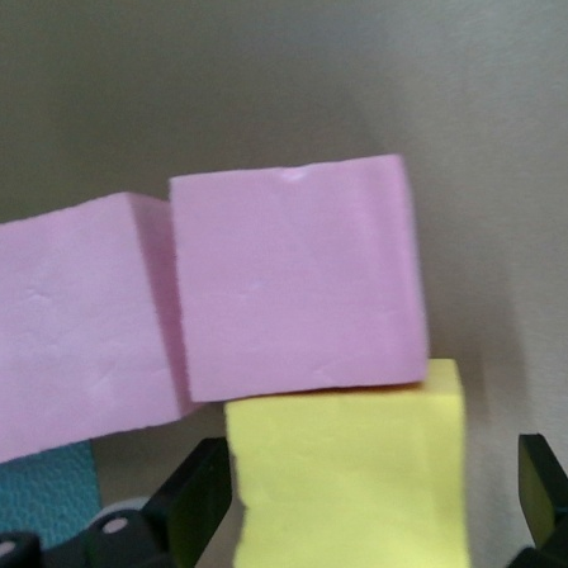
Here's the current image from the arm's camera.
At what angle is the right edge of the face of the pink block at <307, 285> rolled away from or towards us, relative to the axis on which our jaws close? Towards by 2°.
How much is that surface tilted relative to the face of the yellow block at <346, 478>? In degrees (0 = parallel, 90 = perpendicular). 1°.
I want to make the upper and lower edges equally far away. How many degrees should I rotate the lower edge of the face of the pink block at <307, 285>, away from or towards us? Turn it away from us by 1°.
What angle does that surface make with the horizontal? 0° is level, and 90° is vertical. 1°.
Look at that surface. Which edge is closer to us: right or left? Right.
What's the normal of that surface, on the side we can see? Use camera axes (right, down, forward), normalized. x=-0.28, y=-0.01, z=-0.96
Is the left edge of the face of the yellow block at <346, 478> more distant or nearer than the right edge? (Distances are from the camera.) More distant.
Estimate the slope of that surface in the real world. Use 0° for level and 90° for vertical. 1°.
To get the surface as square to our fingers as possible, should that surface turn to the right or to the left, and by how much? Turn it right by 2°.
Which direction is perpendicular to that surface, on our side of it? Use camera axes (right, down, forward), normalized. x=-0.27, y=0.01, z=-0.96
